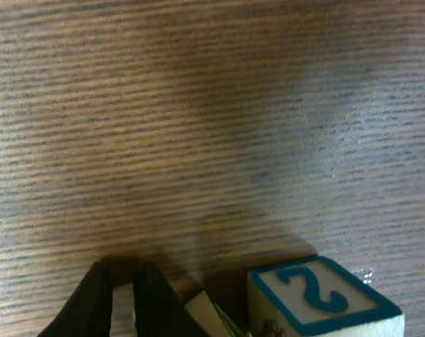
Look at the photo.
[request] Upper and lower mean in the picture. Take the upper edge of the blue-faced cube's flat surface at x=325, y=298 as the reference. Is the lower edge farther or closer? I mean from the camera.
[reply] closer
